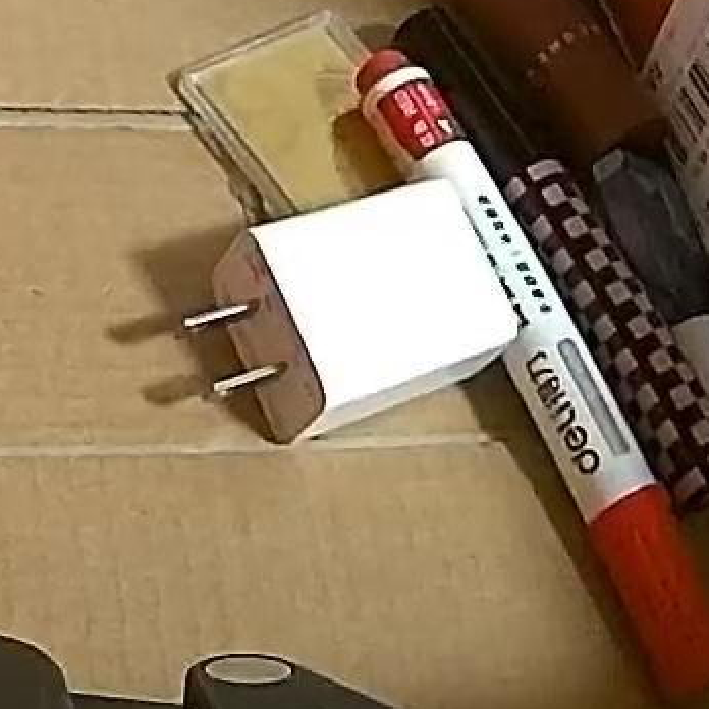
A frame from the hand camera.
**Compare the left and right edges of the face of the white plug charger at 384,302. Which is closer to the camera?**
The left edge.

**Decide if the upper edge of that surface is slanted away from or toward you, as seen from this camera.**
Away from me.

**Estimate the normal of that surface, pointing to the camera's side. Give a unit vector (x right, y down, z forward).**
[0.43, -0.39, -0.81]

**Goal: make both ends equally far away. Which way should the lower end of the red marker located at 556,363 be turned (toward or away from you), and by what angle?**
Turn it 16° away from me.

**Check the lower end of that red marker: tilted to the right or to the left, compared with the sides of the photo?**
To the right.

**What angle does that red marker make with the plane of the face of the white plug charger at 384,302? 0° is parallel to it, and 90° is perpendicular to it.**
6°.

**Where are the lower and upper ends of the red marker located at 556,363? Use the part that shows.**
695,693 and 389,44

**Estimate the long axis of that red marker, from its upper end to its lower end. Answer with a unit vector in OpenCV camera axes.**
[0.40, 0.86, -0.33]

